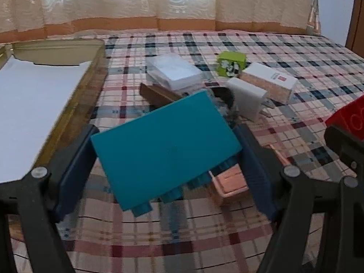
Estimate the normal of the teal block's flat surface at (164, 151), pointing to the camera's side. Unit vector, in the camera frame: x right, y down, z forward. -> (0.14, -0.31, -0.94)
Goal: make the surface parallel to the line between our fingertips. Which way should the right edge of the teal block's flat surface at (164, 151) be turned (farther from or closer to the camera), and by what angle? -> turn it closer to the camera by 4°
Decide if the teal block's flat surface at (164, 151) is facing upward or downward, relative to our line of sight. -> upward
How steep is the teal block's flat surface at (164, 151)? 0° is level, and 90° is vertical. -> 26°
